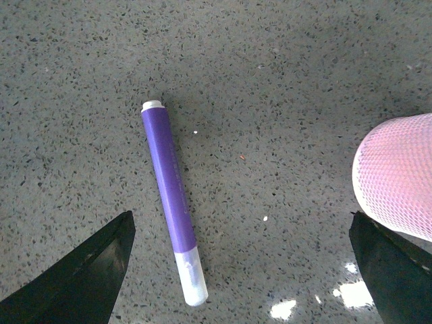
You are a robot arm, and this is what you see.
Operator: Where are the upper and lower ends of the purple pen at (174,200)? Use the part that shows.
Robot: (152,100) and (197,305)
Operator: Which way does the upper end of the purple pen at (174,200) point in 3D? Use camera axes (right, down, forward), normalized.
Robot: x=-0.21, y=-0.98, z=-0.01
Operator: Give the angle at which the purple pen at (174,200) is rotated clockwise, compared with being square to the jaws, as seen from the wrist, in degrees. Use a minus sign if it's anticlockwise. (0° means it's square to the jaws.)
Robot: -15
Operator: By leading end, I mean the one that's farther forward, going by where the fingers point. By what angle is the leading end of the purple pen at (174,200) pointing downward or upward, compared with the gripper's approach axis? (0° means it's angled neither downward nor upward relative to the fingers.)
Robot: 61° up
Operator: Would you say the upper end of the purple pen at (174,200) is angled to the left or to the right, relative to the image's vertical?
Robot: left
